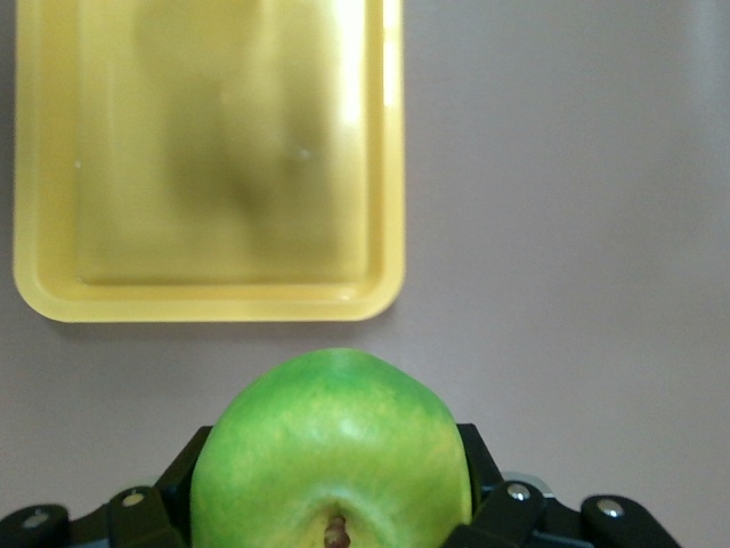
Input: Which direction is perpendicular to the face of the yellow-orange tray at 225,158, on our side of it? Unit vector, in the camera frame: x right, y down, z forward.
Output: [0.05, -0.04, -1.00]
